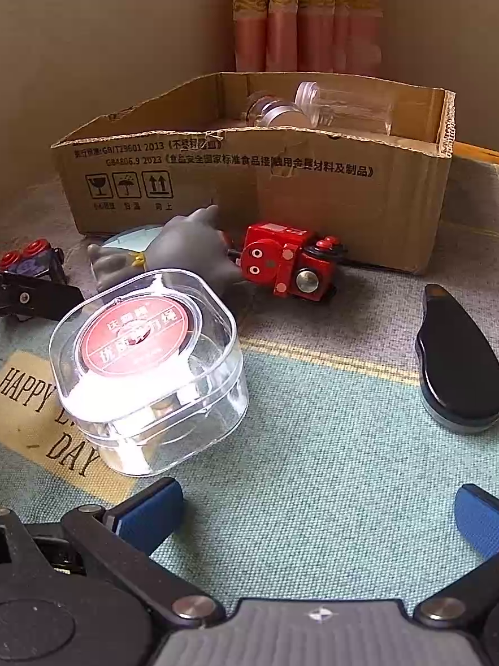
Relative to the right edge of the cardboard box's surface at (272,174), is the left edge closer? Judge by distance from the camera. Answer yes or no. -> no
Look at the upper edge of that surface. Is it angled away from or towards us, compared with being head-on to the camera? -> towards us
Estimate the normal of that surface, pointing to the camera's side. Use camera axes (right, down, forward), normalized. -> x=-0.35, y=0.68, z=-0.65
